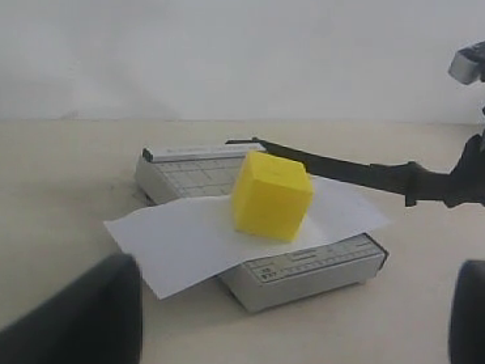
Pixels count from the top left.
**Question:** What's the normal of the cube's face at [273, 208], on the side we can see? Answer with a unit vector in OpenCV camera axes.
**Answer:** x=0.09, y=0.51, z=-0.86

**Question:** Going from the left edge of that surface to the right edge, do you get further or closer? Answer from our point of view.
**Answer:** further

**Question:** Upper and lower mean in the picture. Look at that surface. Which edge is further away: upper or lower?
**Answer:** lower

